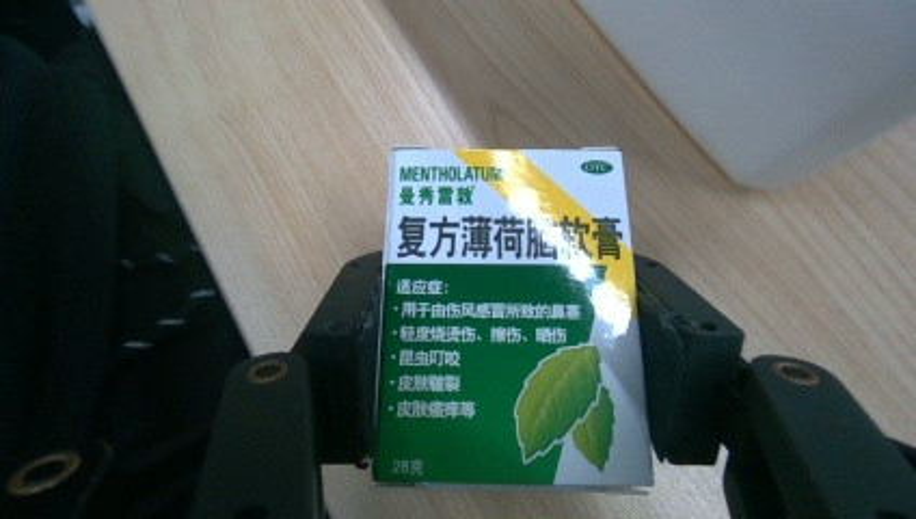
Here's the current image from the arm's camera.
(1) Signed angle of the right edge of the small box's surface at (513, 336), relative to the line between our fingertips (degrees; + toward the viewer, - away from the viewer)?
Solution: 2
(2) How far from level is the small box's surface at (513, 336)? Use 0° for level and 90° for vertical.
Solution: 1 deg
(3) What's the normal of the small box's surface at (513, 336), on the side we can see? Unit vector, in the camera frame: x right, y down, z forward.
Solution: (-0.02, -0.25, -0.97)
